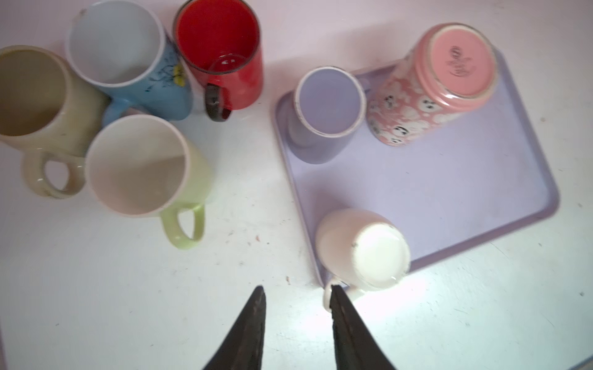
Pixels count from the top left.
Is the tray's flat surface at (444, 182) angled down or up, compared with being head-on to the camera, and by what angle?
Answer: up by 10°
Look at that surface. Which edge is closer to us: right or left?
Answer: left
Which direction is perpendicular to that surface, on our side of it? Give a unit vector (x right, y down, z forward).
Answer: [0.08, -0.12, -0.99]
